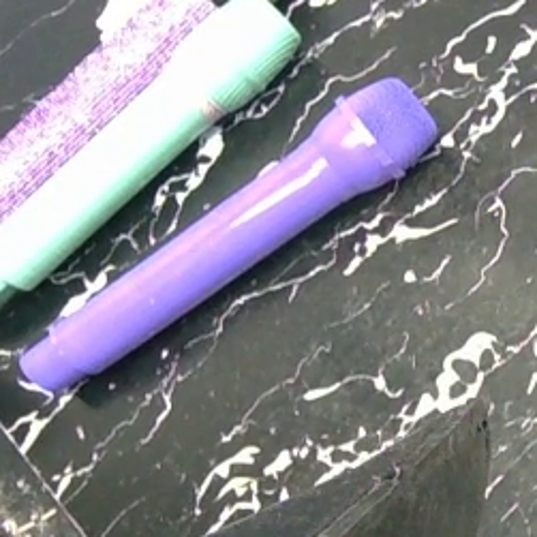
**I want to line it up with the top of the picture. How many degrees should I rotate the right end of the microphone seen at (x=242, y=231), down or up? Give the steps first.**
Ends: right (x=421, y=103); left (x=32, y=382)
Result: Turn it 36 degrees down.

